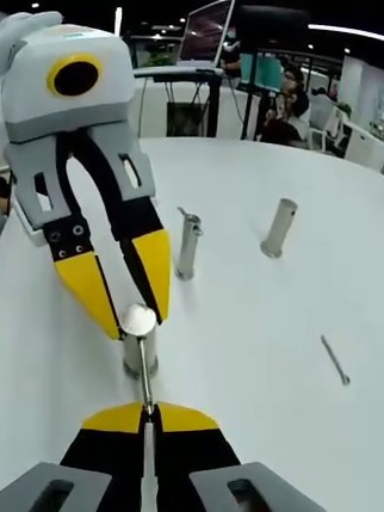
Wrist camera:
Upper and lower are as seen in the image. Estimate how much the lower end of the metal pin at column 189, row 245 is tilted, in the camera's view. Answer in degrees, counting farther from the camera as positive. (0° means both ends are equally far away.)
42
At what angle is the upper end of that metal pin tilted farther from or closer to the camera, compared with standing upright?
0°
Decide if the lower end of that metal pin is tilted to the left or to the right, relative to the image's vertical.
left
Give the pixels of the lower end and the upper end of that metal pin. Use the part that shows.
column 183, row 279 and column 194, row 210
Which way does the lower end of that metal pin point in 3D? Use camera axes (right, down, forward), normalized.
[-0.14, 0.72, 0.68]
